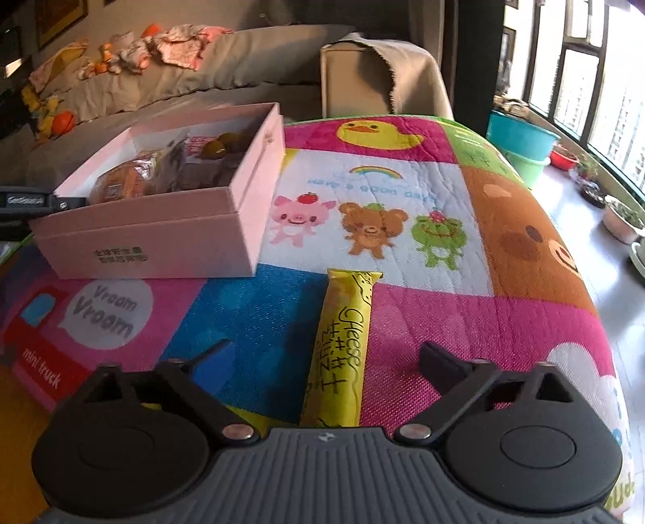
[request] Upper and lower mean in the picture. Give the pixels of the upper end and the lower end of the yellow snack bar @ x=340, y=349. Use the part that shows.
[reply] x=352, y=268 and x=327, y=430
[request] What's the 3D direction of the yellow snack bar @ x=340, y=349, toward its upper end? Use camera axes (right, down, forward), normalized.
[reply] x=0.17, y=-0.70, z=0.69
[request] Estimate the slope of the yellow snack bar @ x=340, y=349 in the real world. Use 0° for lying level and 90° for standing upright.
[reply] 1 degree
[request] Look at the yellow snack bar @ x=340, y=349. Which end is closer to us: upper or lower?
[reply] Lower
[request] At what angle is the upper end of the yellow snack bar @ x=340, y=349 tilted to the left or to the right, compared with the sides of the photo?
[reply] Right by 9 degrees
